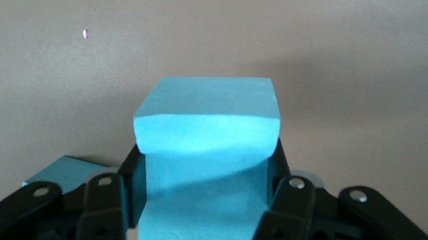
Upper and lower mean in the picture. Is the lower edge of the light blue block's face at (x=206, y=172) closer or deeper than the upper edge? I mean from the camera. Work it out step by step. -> Normal (right, down, forward): [-0.05, 0.44, -0.90]
Result: Deeper.
